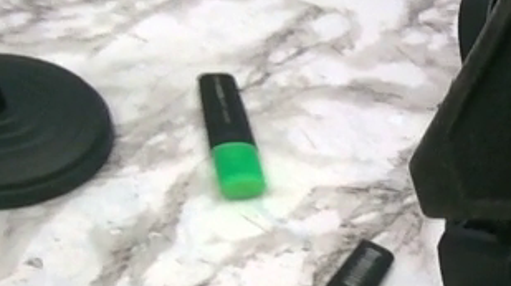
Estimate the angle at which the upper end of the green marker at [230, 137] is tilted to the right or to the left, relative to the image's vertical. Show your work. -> Ends: upper [213, 74]; lower [246, 198]
Result: Left by 15°.
